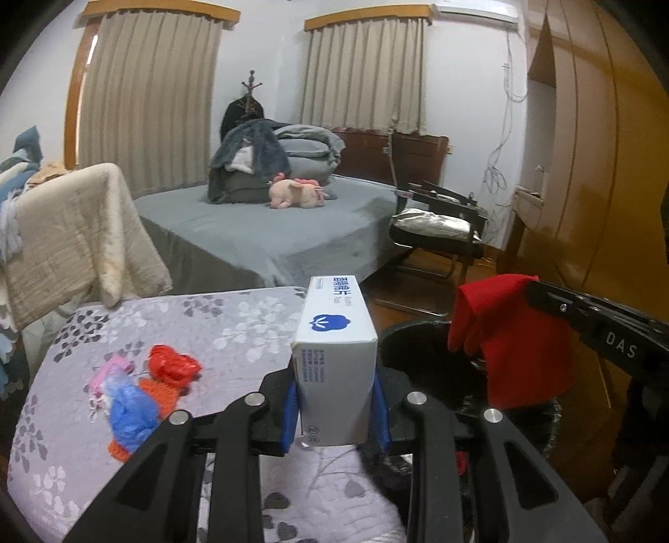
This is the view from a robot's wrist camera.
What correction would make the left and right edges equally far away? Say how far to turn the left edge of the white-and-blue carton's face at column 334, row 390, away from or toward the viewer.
Turn it away from the viewer by 1 deg.
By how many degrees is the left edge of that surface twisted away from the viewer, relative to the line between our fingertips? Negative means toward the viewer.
0
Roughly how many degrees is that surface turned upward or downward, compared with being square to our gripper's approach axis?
Up by 2 deg.
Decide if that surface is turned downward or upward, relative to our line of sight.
Down.
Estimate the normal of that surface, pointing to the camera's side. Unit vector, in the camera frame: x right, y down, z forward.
x=0.01, y=0.18, z=-0.98
